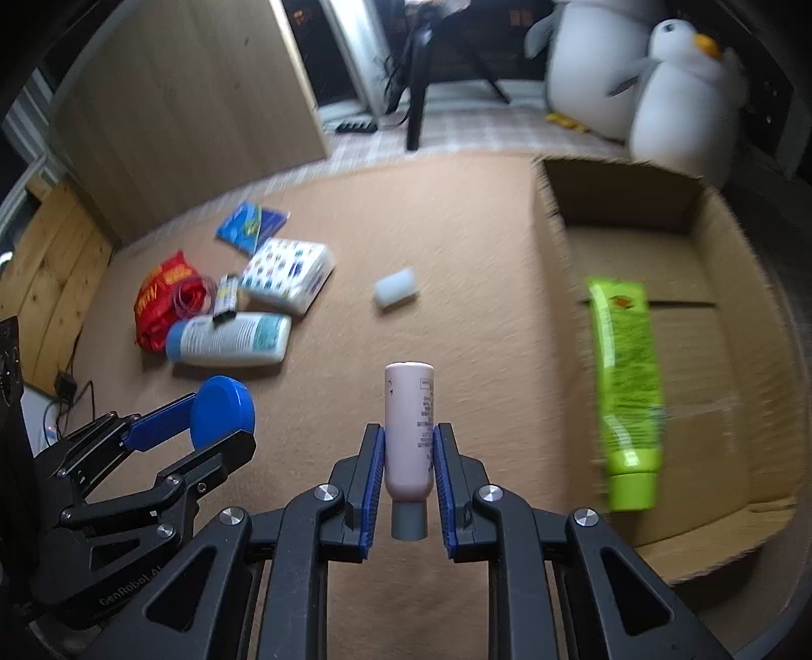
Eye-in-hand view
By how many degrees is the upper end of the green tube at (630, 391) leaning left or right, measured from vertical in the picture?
Left by 5 degrees.
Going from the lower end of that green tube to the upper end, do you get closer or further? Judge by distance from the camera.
Further.
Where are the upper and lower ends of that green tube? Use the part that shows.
(610, 273) and (630, 510)
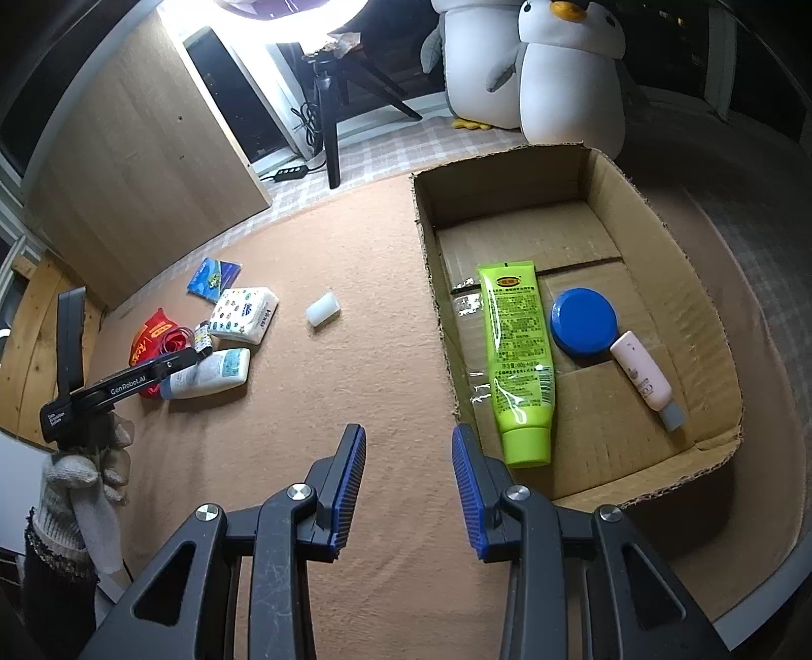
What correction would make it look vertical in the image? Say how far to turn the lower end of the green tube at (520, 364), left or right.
Turn it left by 7 degrees.
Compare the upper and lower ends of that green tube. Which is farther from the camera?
The upper end.
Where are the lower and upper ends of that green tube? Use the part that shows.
(528, 467) and (504, 262)
